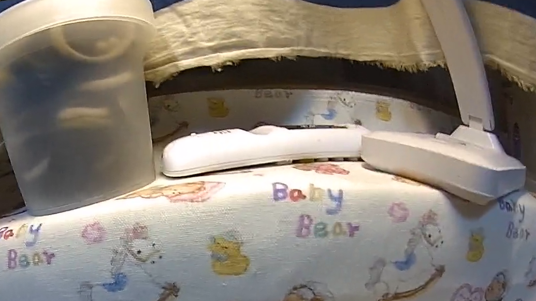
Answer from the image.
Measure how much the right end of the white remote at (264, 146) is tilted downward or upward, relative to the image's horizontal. 5° up
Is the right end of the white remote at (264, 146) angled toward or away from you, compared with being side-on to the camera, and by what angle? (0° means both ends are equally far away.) 21° away
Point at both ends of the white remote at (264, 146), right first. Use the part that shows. (370, 144) and (159, 161)
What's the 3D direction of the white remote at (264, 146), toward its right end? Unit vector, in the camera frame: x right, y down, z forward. [0.94, -0.11, 0.32]
